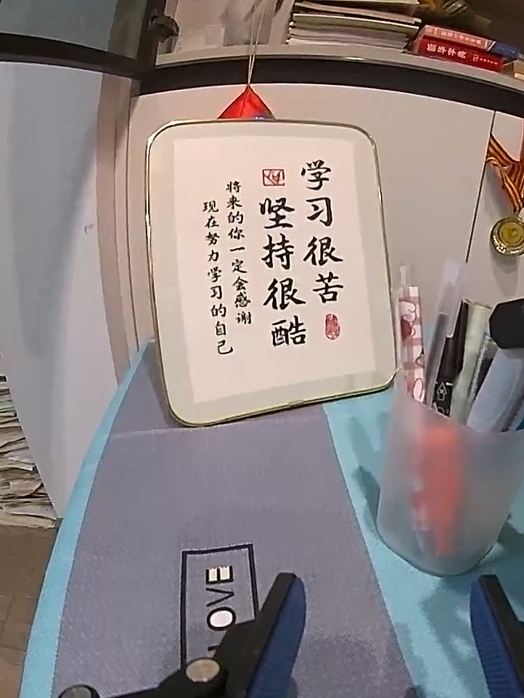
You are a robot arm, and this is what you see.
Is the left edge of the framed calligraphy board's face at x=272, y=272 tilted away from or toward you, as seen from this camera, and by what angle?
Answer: 16° toward
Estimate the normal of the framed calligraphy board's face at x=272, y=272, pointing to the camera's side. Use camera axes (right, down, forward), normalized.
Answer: x=0.24, y=-0.04, z=-0.97
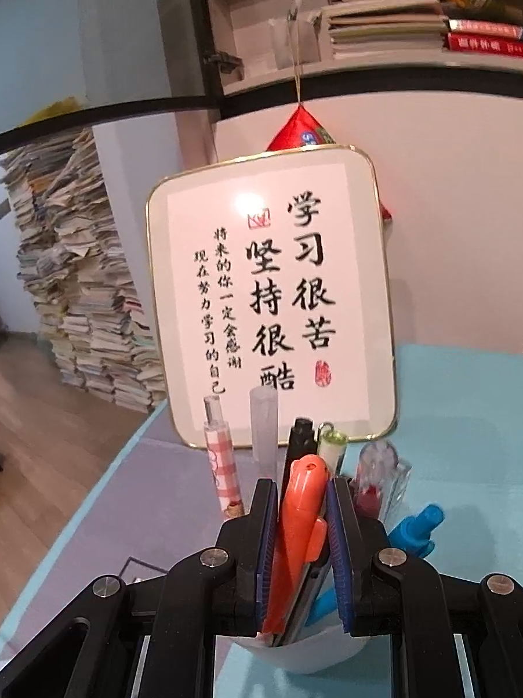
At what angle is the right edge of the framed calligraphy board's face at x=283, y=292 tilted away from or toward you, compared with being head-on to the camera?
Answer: 9° toward
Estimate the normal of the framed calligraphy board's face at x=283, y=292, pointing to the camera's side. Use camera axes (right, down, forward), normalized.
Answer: x=-0.21, y=0.11, z=-0.97
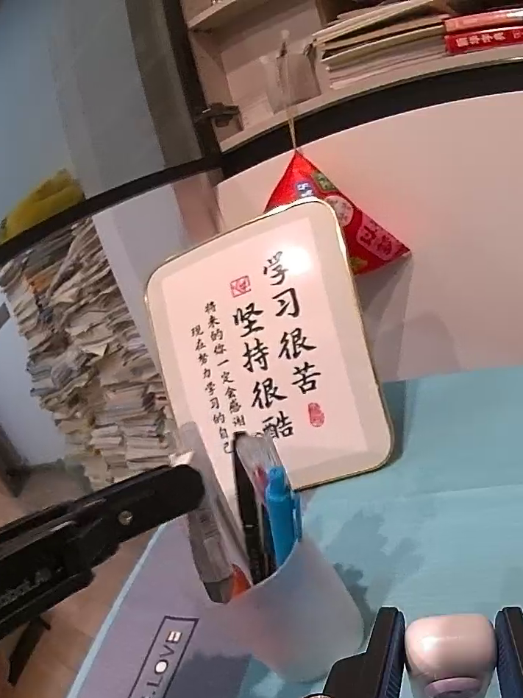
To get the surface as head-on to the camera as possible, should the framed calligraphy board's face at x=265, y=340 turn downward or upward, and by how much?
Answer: Turn it 3° down
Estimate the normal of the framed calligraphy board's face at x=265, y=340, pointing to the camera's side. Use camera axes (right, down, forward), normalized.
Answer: x=-0.37, y=-0.04, z=-0.93
